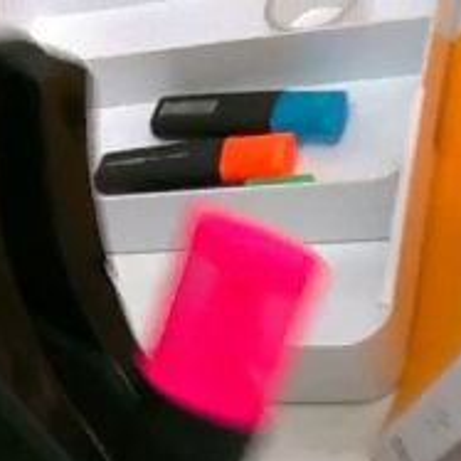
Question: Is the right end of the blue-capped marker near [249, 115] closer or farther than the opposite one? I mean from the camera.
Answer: closer

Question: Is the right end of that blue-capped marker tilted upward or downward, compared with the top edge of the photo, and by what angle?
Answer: up by 1 degree

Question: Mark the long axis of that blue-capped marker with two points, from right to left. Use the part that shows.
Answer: [348, 114] and [150, 116]

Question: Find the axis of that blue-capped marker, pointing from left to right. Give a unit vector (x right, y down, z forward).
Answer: [0.88, 0.03, -0.47]

